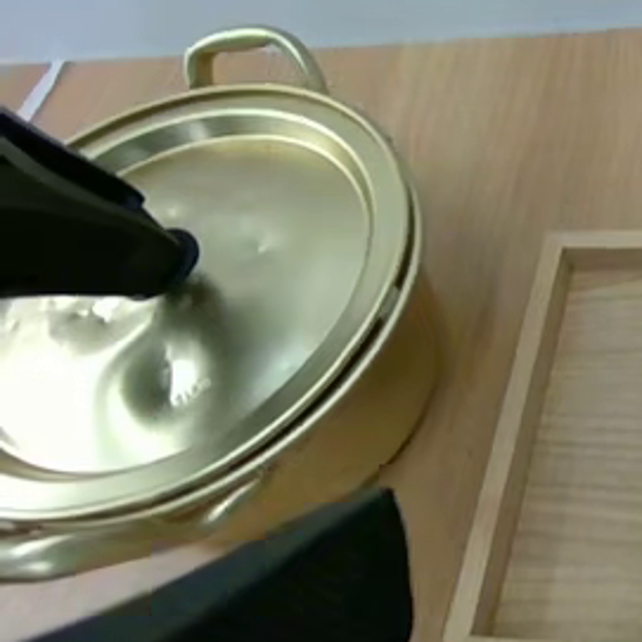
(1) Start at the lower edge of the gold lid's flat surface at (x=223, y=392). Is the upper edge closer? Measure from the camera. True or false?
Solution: False
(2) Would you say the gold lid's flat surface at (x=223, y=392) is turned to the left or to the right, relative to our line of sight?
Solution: Left
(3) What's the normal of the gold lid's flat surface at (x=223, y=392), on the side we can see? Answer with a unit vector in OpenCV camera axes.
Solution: x=-0.46, y=-0.51, z=-0.73
